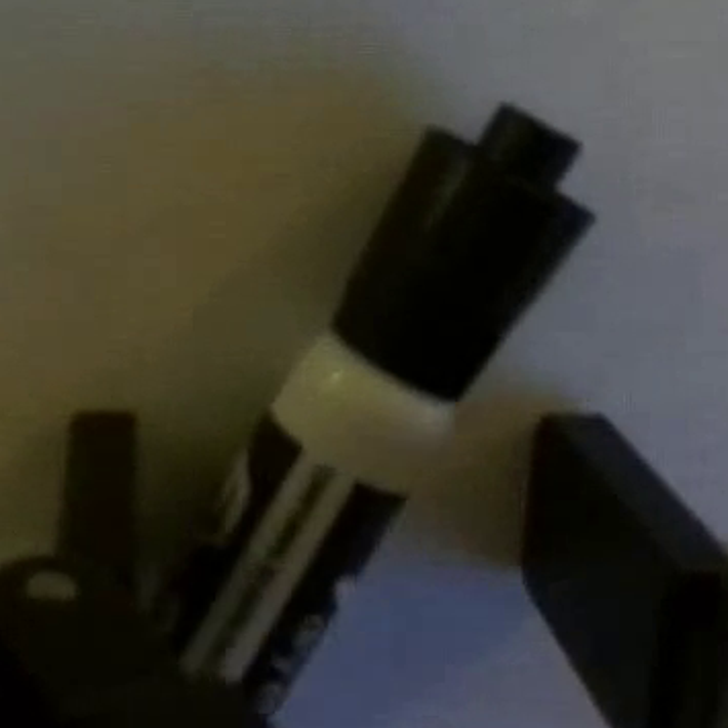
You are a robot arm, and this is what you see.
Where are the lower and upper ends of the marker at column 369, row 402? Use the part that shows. column 207, row 682 and column 534, row 118
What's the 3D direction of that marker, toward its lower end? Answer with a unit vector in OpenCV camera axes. x=-0.48, y=0.85, z=0.22
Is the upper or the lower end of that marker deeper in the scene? The lower end
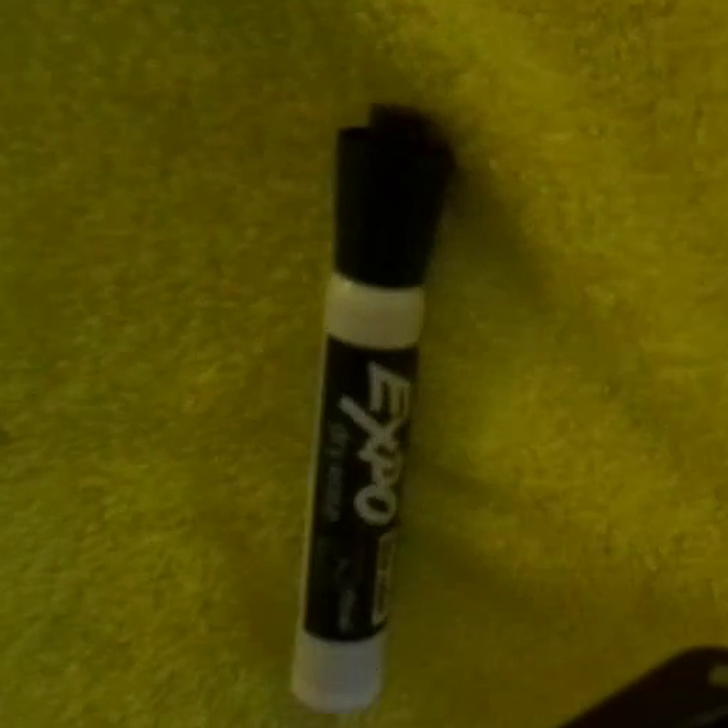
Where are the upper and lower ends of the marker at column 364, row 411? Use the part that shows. column 394, row 108 and column 334, row 711
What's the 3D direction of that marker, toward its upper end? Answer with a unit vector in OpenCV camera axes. x=0.10, y=-0.96, z=-0.27
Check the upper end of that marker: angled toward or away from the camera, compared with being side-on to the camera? Toward the camera
